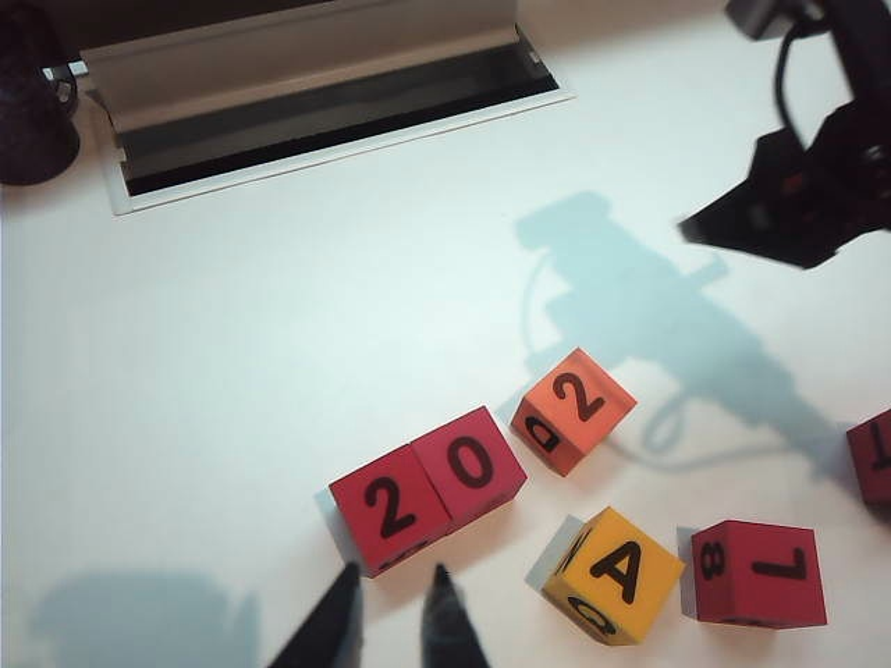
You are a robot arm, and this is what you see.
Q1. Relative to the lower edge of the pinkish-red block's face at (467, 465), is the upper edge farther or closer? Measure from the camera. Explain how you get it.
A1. Normal (right, down, forward): x=0.08, y=-0.46, z=-0.88
Result: Farther

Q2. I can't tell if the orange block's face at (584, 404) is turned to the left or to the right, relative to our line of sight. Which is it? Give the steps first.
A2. Normal (right, down, forward): x=0.07, y=-0.45, z=-0.89
Result: Right

